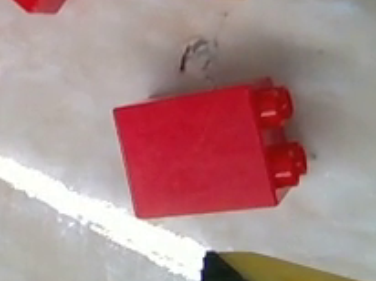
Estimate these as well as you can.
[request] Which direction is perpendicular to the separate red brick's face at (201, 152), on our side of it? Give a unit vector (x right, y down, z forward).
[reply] (-0.27, 0.15, -0.95)
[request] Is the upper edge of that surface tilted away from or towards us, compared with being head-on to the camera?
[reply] Towards.
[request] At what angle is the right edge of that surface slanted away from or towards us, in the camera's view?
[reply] Towards by 15 degrees.
